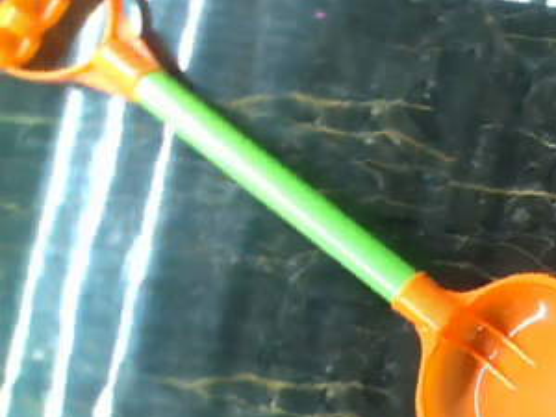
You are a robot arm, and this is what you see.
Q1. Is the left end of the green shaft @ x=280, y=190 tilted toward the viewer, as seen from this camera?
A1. no

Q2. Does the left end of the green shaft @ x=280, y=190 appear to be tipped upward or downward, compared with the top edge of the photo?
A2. up

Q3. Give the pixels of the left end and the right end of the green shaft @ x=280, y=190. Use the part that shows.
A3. x=141, y=81 and x=403, y=287

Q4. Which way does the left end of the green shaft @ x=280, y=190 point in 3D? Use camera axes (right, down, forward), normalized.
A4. x=-0.70, y=-0.60, z=0.38

